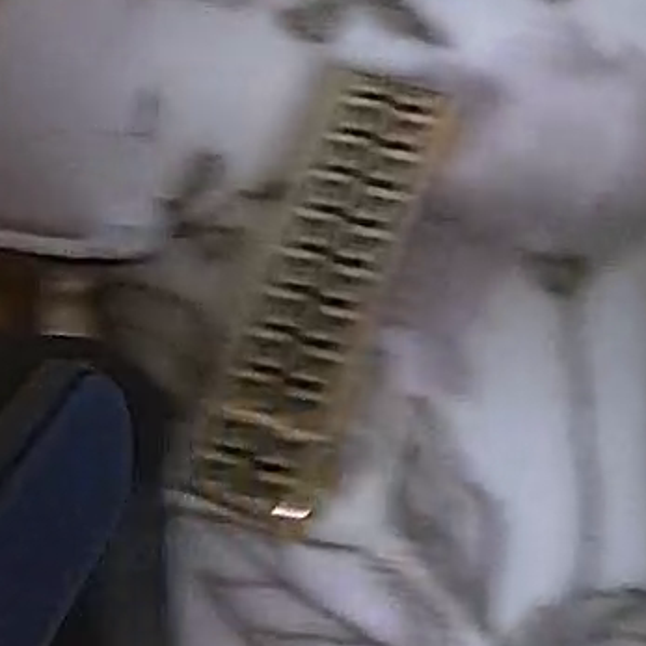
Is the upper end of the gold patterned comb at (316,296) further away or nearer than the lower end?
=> further away
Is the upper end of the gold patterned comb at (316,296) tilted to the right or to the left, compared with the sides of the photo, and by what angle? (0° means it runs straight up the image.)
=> to the right by 18 degrees
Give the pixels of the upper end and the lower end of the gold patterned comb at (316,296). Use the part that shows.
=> (393,72) and (244,521)
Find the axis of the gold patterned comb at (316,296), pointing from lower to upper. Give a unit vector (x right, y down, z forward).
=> [0.31, -0.93, 0.17]
